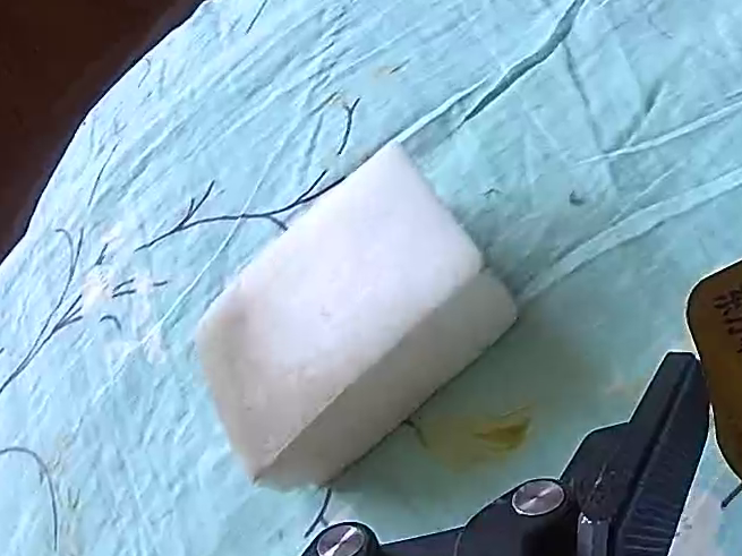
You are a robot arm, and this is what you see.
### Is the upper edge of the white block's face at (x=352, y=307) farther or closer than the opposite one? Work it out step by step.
Normal (right, down, forward): x=-0.43, y=-0.39, z=-0.81
Result: farther

